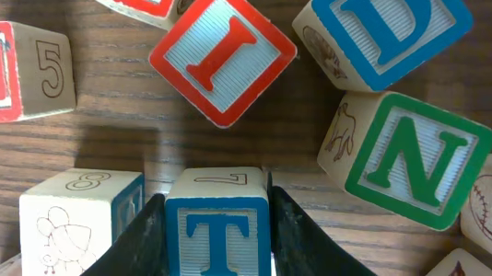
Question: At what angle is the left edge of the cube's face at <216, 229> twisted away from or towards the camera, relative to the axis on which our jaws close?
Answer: 5° away

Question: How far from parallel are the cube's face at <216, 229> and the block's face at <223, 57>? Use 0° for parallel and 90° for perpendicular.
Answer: 3°

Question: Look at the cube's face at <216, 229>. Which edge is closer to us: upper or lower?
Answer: upper

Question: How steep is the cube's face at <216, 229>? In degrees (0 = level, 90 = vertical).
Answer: 3°

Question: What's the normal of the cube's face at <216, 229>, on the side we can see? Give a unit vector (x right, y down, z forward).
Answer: x=0.03, y=0.12, z=-0.99

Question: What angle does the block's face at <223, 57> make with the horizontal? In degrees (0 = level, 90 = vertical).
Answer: 0°

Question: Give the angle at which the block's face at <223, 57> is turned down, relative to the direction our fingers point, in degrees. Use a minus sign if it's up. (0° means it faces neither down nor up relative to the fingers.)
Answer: -20

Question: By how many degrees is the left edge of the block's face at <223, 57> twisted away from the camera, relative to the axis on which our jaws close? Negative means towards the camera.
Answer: 6

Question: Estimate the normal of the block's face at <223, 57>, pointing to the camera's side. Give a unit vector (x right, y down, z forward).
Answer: x=0.00, y=0.17, z=-0.99

